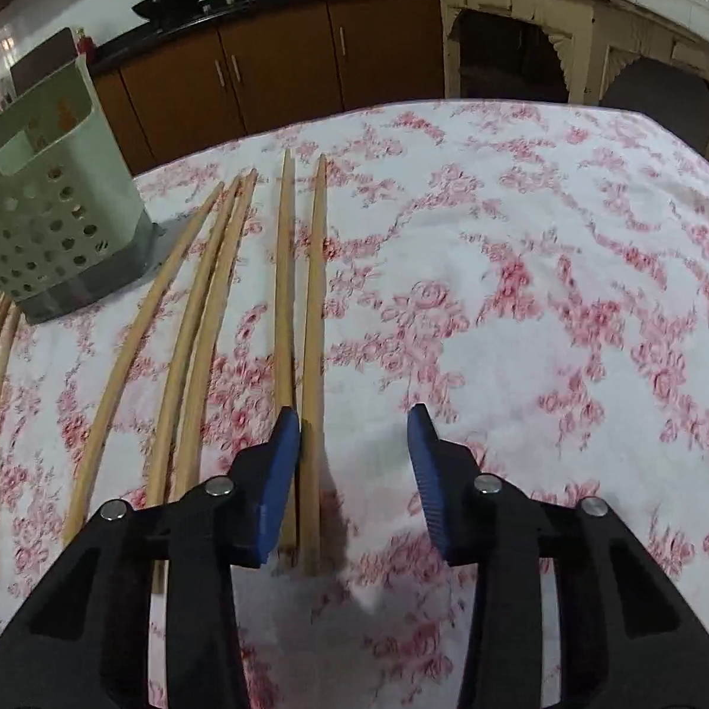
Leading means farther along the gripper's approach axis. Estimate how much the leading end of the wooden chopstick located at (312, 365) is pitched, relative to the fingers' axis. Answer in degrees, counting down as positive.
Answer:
-38
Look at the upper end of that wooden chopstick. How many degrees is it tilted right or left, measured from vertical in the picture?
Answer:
2° right
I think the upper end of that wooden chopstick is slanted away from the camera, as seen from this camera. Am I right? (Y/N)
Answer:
Y
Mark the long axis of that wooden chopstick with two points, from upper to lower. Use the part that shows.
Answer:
(323, 155) and (311, 575)
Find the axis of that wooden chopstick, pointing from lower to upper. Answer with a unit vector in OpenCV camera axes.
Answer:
[-0.04, -0.84, 0.54]
